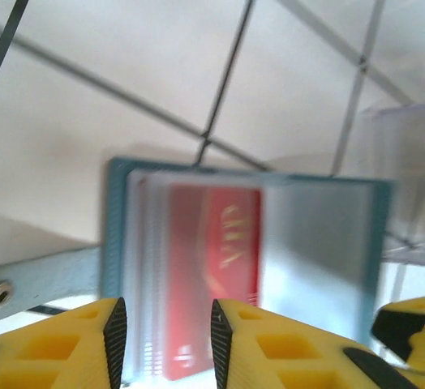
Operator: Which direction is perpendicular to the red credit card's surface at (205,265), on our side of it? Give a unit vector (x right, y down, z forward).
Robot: x=0.57, y=0.01, z=-0.82
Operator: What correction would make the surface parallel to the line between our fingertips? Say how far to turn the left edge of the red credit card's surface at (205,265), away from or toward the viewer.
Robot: Turn it 26 degrees away from the viewer
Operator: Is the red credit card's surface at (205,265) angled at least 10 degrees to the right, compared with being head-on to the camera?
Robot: Yes
